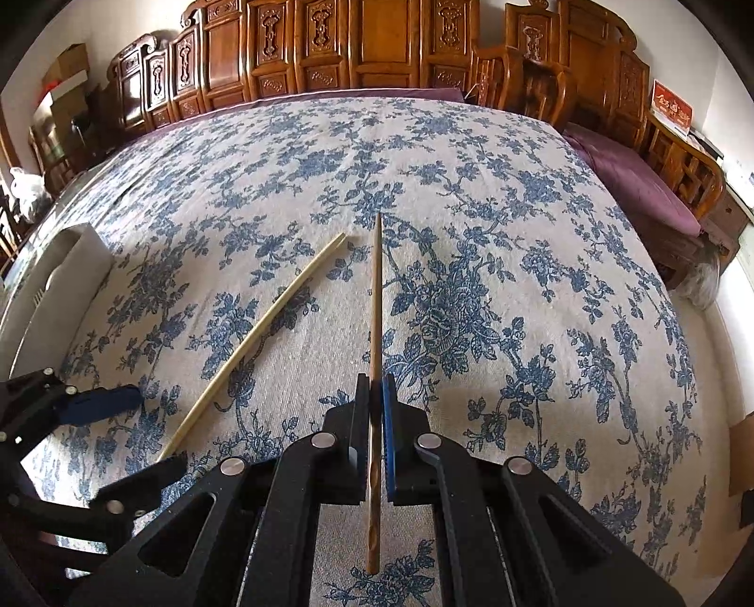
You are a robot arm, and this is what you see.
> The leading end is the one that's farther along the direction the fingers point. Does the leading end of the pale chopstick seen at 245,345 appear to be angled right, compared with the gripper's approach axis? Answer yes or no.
yes
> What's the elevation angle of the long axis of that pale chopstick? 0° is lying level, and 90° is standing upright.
0°
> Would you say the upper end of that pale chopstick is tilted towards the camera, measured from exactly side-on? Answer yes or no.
no
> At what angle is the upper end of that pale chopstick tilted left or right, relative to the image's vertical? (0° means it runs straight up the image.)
right by 38°
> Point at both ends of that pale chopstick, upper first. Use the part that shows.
343,233 and 161,463
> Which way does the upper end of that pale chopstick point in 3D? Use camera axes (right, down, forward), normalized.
[0.49, -0.71, 0.50]
